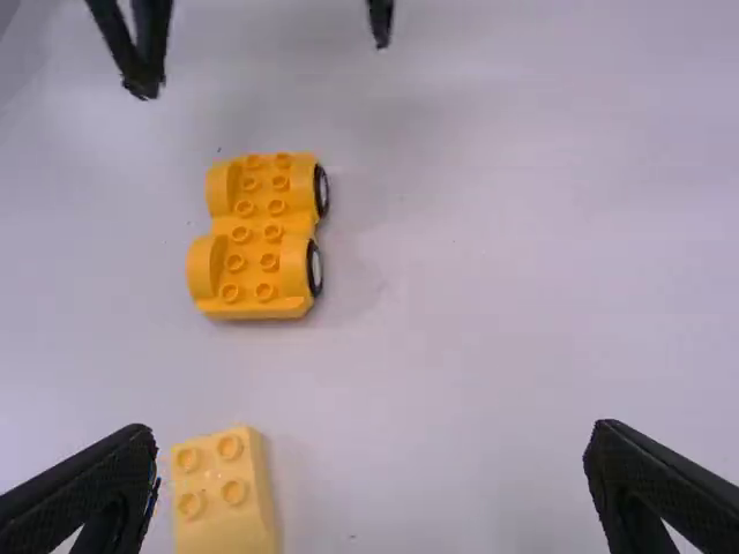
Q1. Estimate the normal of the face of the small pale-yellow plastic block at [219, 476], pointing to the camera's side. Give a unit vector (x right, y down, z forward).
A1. (-0.04, -0.48, -0.88)

